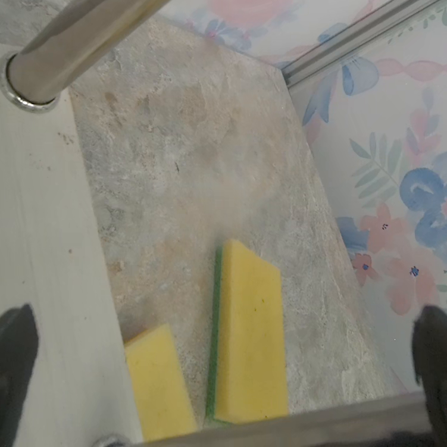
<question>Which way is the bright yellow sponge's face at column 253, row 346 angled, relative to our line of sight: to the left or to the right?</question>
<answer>Right.</answer>
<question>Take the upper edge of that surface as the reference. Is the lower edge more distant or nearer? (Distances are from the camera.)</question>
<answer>Nearer.</answer>
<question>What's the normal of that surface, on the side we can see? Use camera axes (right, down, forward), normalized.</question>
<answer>x=0.76, y=-0.30, z=-0.57</answer>
